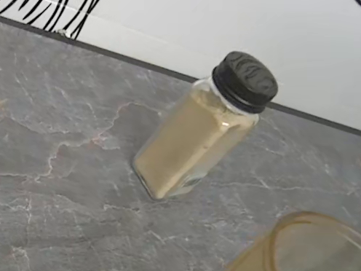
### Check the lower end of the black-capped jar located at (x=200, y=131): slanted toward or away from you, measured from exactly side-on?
Away

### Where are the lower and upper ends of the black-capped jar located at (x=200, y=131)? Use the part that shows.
(x=145, y=190) and (x=263, y=64)

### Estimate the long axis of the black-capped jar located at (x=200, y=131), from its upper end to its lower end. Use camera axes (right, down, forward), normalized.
x=-0.59, y=0.65, z=0.47

